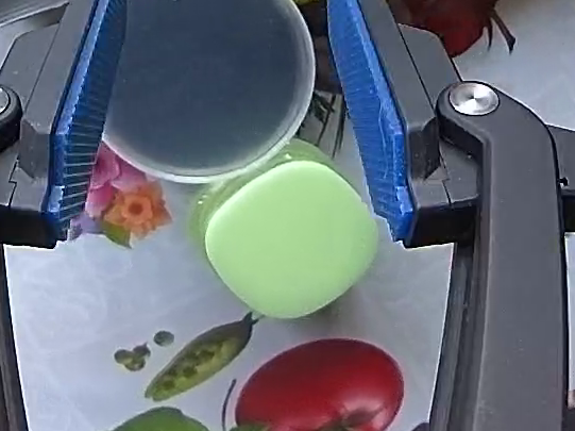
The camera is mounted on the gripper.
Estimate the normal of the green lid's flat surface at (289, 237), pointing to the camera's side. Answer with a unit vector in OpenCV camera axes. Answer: x=0.17, y=0.21, z=-0.96
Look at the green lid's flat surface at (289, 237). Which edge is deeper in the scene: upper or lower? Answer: lower
